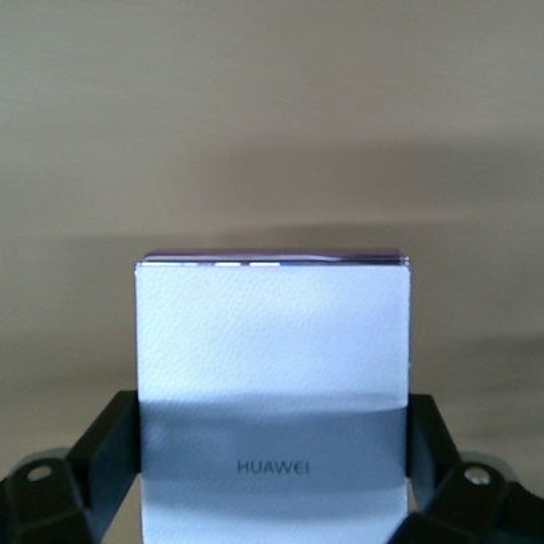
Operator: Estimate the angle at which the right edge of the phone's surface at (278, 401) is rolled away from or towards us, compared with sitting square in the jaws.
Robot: towards by 2 degrees
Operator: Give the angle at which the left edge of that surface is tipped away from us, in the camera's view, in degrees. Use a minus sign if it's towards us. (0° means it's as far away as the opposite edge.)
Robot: 5
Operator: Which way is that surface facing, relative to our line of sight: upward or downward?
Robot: down
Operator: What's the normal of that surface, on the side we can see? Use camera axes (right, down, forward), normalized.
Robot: [-0.10, 0.16, -0.98]
